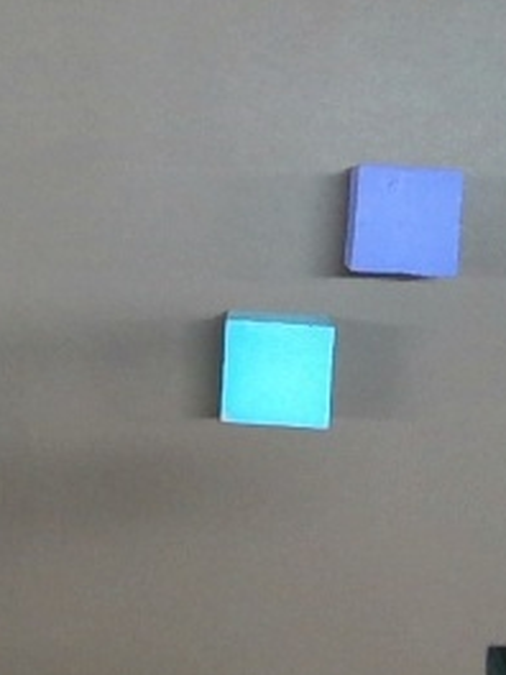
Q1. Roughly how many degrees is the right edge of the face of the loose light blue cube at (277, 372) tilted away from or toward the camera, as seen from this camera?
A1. 0 deg

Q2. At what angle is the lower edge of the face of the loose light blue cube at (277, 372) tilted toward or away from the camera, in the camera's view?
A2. Away from the camera by 9 deg

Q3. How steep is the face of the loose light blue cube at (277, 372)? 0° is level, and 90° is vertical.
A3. 1 deg

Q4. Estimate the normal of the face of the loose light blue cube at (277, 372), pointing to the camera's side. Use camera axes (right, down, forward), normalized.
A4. x=-0.03, y=0.12, z=-0.99

